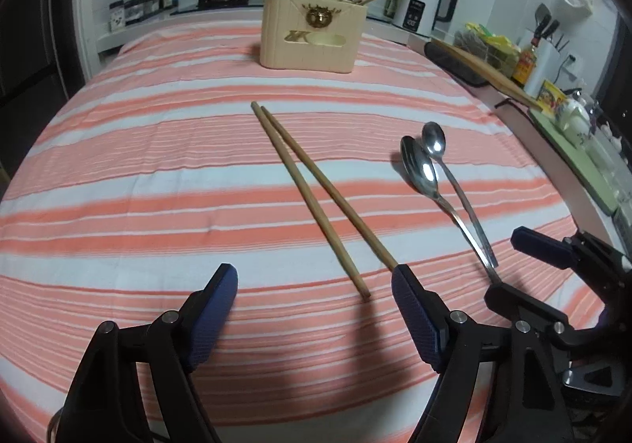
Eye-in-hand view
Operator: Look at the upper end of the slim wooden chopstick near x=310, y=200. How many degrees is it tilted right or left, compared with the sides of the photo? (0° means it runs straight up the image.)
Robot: 30 degrees left
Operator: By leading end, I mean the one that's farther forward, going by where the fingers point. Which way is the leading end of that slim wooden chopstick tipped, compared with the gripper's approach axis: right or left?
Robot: left
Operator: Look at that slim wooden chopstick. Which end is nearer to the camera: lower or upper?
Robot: the lower end
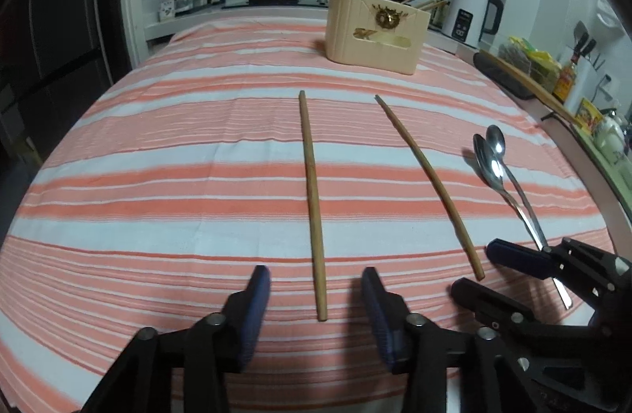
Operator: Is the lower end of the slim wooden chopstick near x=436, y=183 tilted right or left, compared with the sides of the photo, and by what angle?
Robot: 30 degrees right
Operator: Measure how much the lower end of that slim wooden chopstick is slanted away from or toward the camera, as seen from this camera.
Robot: 38 degrees toward the camera
